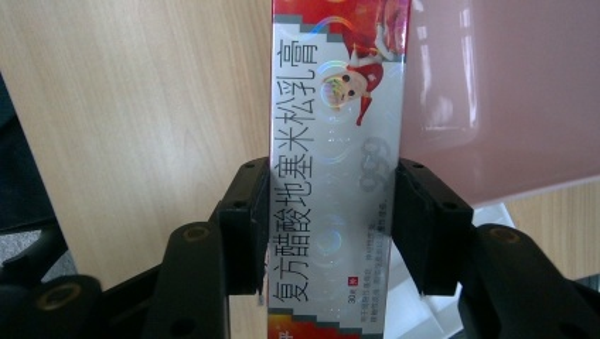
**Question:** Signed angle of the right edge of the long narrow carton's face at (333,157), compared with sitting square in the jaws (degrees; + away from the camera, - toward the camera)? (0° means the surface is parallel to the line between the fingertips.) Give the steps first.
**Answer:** Normal (right, down, forward): (-0.02, 0.13, -0.99)
Line between the fingertips: (1.00, 0.01, 0.01)
Result: -1

